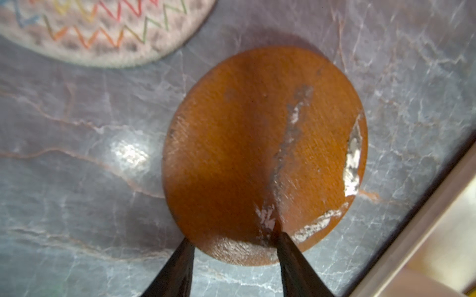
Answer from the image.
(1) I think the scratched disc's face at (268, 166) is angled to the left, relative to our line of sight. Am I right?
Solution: No
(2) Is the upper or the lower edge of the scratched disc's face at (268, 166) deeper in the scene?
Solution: The lower edge
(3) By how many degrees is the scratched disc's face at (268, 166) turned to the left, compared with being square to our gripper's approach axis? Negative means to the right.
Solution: -11
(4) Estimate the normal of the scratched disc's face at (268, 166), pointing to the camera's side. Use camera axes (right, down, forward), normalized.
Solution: (0.20, 0.21, -0.96)
